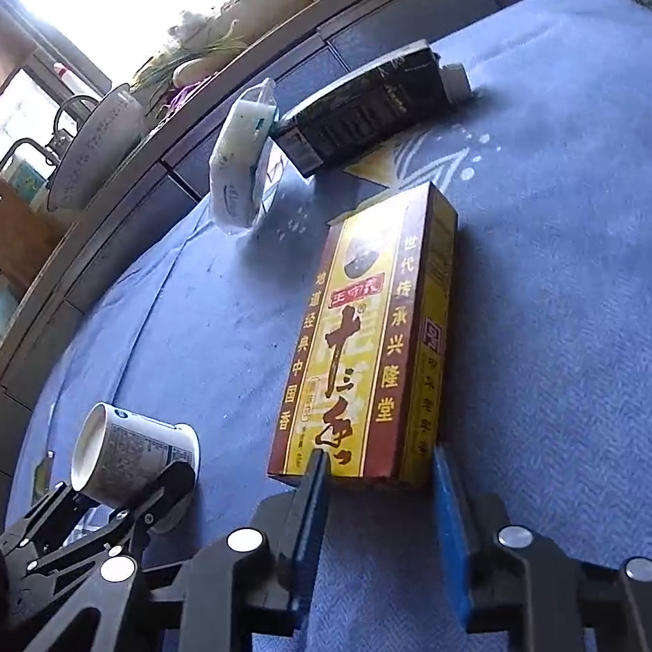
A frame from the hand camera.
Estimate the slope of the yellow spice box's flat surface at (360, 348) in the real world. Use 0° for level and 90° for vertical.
1°
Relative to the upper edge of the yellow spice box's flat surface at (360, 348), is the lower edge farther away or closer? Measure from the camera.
closer
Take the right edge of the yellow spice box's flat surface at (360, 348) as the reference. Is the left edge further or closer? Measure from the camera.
further
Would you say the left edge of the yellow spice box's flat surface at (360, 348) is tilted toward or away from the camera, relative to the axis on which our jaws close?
away
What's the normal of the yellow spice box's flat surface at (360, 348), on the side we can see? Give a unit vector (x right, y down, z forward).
(-0.64, -0.49, -0.59)
